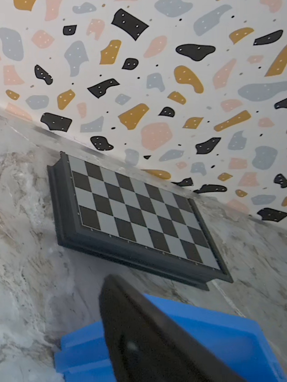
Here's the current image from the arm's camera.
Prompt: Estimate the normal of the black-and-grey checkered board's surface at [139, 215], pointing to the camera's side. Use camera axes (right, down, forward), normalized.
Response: x=0.68, y=-0.53, z=-0.51

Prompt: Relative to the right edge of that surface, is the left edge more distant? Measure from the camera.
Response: no

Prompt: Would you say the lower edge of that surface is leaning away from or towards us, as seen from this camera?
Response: towards us

